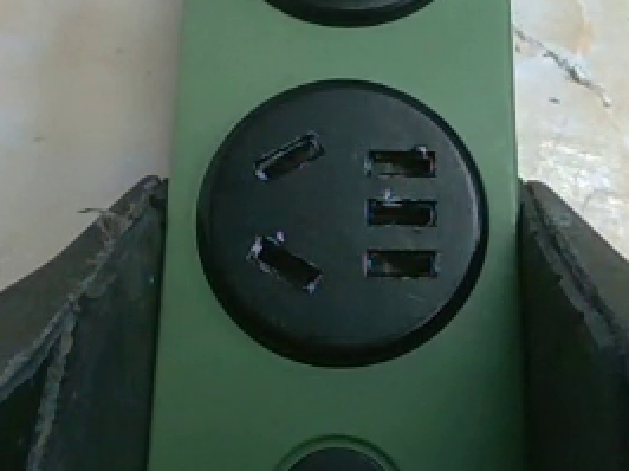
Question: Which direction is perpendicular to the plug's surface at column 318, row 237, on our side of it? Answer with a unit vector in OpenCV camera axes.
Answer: (-0.02, -0.27, -0.96)

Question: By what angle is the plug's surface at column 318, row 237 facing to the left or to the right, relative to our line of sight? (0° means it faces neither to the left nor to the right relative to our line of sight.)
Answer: Left by 1 deg.

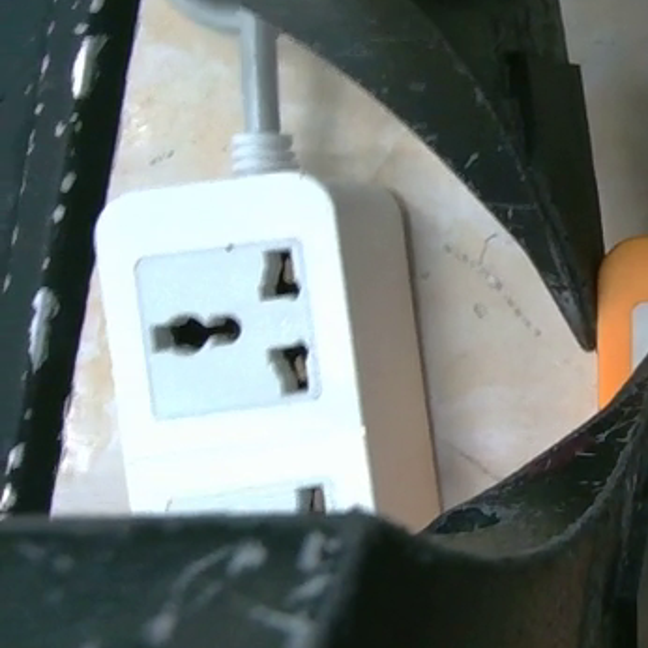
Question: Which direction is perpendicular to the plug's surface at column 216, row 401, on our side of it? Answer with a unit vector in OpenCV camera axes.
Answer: (-0.44, 0.07, -0.90)

